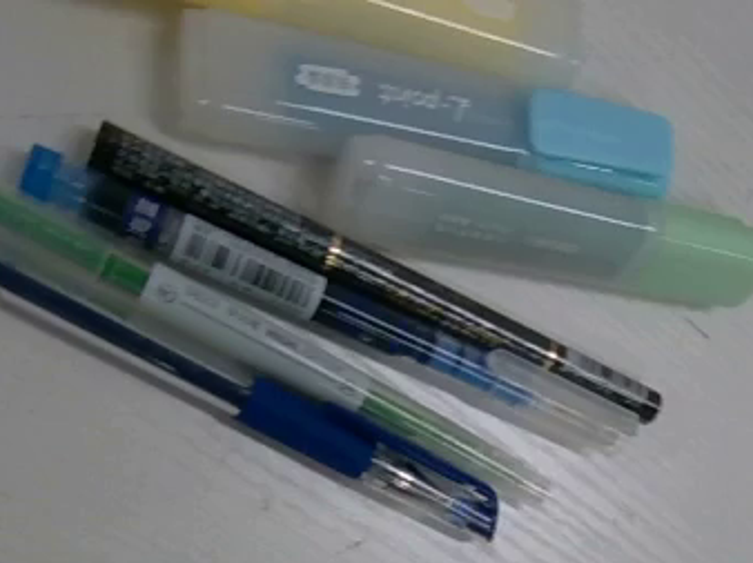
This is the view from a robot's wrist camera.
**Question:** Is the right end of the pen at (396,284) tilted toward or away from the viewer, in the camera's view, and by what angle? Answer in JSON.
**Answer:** {"direction": "away", "degrees": 19}

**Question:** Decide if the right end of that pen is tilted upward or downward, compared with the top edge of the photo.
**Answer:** Down

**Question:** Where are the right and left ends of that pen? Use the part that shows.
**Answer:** (660,408) and (94,144)

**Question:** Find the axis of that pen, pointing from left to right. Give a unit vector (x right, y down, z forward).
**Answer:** x=0.88, y=0.38, z=0.27

